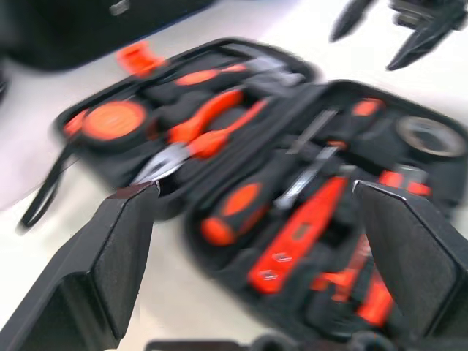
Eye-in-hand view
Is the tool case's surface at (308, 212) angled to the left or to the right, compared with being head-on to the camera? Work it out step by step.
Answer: Normal (right, down, forward): [0.09, -0.63, -0.77]
Result: right
